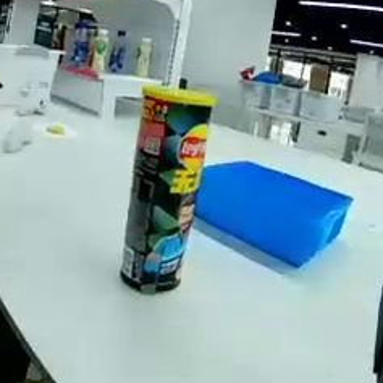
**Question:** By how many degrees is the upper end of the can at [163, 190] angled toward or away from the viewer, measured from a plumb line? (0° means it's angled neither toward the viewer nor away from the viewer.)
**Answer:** Toward by 1 degree.

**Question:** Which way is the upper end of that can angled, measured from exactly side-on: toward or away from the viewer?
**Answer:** Toward.

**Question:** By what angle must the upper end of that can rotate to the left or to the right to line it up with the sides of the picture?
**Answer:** Turn it left by 8 degrees.

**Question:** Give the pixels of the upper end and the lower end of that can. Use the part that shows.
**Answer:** [177, 88] and [150, 292]

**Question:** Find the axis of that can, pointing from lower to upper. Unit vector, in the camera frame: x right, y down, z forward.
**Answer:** (0.15, -0.92, -0.35)

